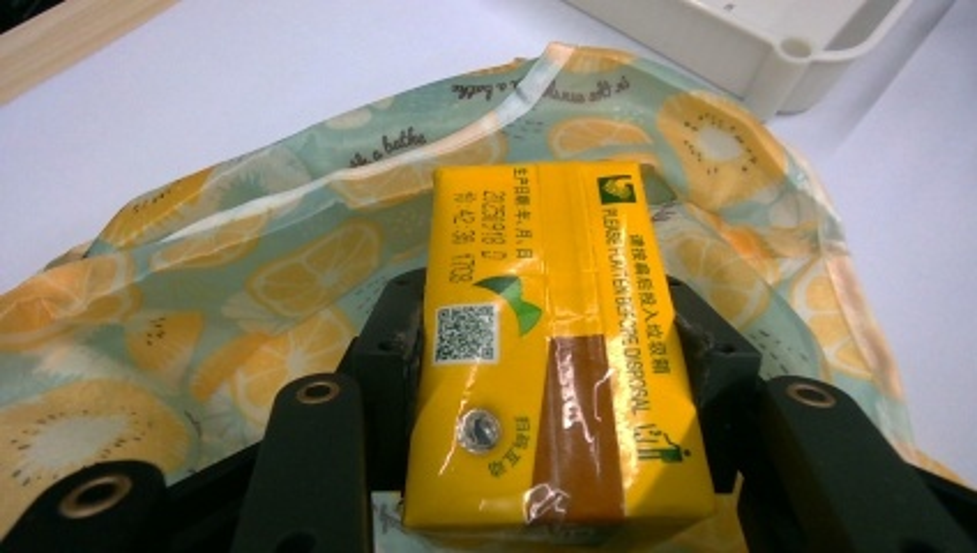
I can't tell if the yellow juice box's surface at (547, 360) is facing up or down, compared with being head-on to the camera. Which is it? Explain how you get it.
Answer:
Normal (right, down, forward): (0.00, -0.53, -0.85)
Result: Up.
